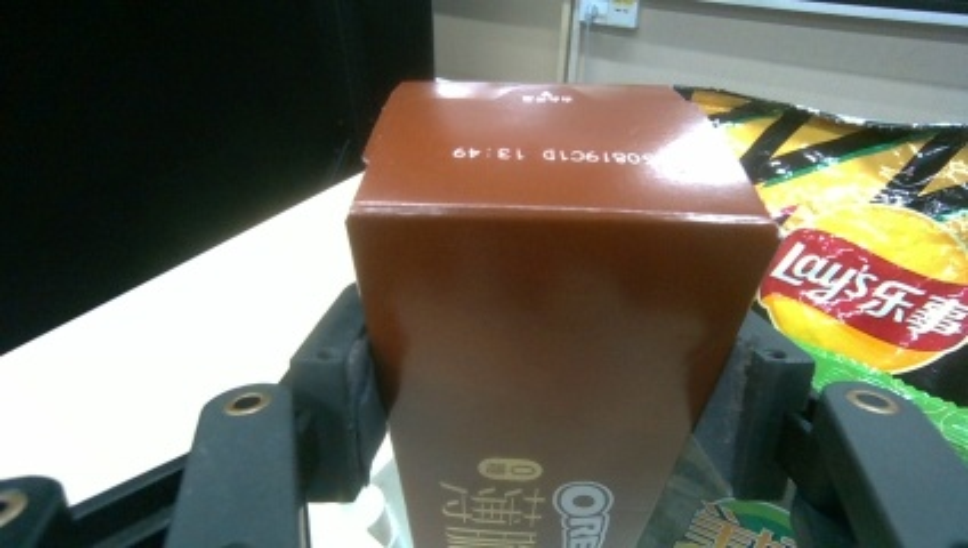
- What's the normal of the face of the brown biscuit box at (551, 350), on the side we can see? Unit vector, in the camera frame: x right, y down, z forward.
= (-0.02, 0.59, -0.81)
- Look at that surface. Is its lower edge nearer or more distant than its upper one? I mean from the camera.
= more distant
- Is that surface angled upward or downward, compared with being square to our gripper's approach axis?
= downward
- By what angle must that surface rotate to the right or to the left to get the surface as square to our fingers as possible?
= turn it to the right by 1 degree
